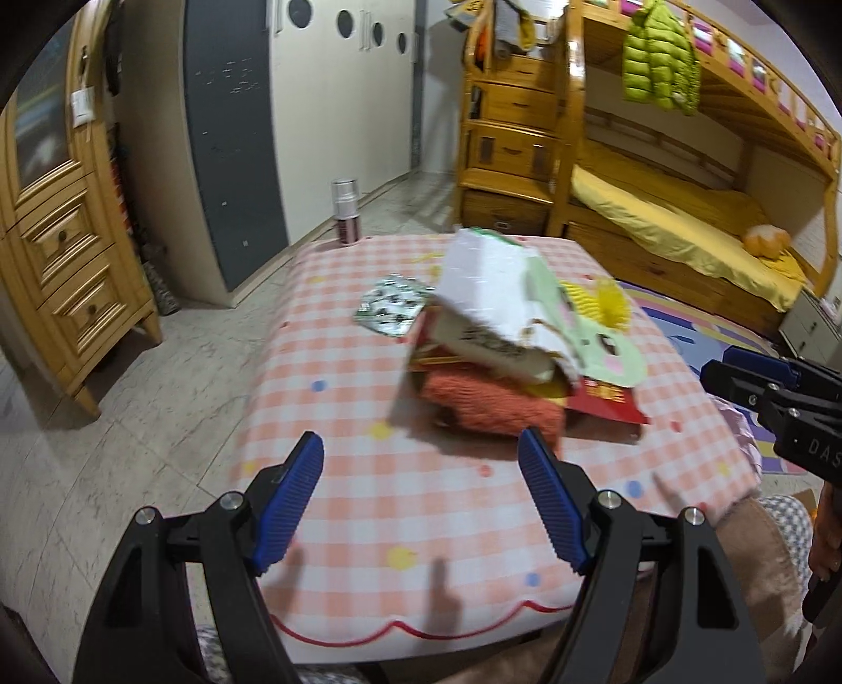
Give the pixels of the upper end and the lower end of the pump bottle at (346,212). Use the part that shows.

(344,179) and (349,244)

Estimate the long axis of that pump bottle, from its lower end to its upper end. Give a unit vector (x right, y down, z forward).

x=-0.01, y=-0.85, z=-0.53

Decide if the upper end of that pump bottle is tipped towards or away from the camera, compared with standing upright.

away

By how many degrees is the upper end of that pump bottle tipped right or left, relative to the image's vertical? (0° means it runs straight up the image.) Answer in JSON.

{"direction": "left", "degrees": 4}

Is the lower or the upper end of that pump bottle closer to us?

the upper end

